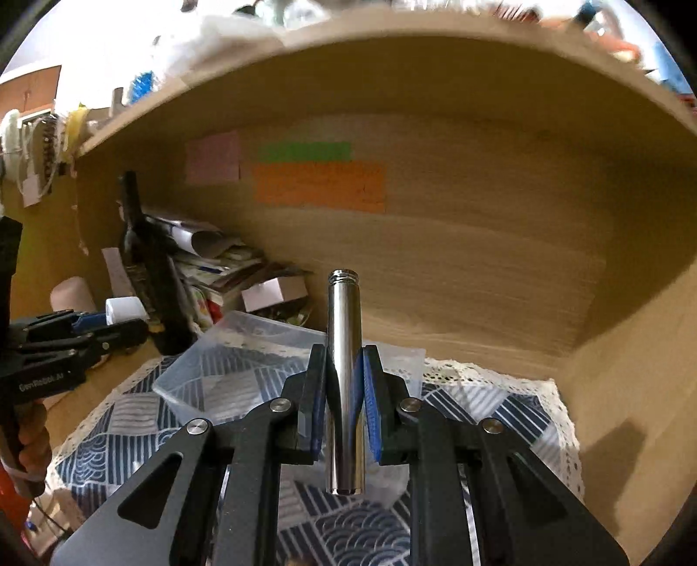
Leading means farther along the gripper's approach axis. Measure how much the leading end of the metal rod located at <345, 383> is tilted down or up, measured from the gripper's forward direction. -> 42 degrees up
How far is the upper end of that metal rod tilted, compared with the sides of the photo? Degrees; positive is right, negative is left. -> -1
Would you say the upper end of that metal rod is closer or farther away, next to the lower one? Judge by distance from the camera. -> Farther away
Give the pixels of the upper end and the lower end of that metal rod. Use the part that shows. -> <343, 270> and <346, 494>
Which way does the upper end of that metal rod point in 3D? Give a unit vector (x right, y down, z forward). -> x=-0.02, y=-0.82, z=0.57
